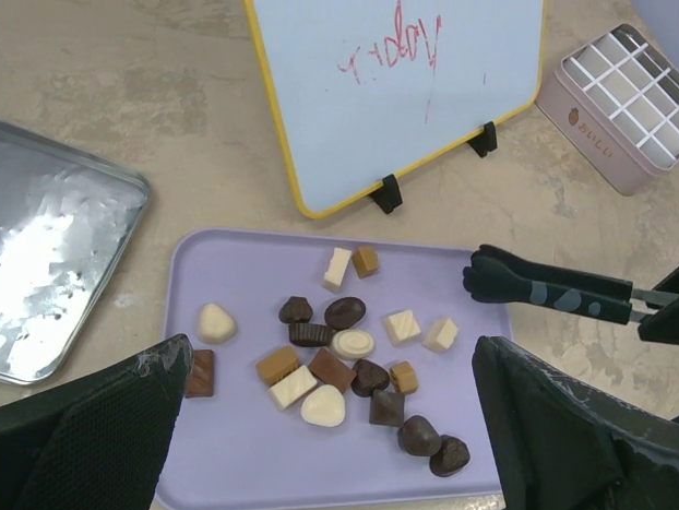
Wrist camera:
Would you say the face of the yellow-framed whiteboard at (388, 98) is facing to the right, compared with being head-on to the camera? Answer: Yes.
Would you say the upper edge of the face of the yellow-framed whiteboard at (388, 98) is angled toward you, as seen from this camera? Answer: Yes.
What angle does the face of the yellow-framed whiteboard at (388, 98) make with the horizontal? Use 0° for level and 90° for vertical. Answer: 52°.
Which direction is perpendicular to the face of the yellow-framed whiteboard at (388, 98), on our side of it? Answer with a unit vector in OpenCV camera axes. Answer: (0.60, 0.38, -0.71)
